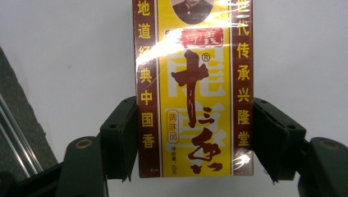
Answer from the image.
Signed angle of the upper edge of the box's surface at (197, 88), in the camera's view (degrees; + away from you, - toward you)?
-1

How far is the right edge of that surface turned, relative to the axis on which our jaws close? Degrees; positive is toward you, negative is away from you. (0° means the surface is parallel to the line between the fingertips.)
1

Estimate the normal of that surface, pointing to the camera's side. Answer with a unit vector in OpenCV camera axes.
x=-0.02, y=0.08, z=-1.00

